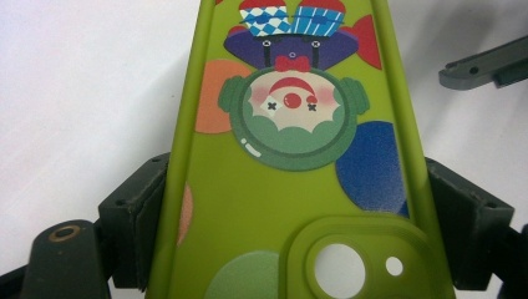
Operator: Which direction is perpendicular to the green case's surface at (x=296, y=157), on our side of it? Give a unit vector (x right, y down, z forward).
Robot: (-0.02, -0.41, -0.91)
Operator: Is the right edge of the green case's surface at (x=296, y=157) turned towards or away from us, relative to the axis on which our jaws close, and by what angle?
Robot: Towards by 1°.
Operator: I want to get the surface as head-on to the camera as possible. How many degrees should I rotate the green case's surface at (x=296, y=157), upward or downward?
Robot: Turn it down by 23°.
